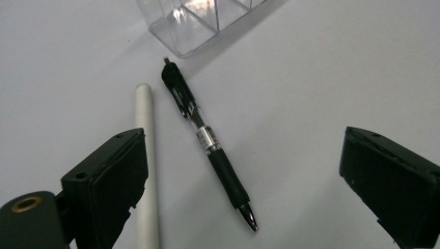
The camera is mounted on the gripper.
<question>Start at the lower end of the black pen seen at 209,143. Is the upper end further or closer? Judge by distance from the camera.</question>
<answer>further</answer>
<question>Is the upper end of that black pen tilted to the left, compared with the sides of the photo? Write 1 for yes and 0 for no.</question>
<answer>1</answer>
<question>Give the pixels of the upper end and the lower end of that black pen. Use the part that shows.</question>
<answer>163,59 and 257,230</answer>
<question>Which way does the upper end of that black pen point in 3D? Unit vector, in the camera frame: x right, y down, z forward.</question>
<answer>(-0.47, -0.79, 0.40)</answer>
